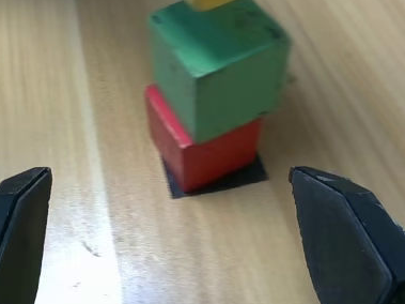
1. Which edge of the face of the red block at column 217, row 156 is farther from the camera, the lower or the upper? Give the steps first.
Normal (right, down, forward): (0.49, 0.69, -0.53)
Result: lower
